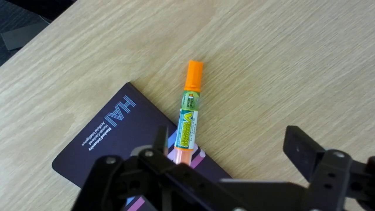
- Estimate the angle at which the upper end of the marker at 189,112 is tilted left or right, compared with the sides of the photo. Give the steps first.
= Ends: upper 195,60; lower 182,164
Result: right by 7°
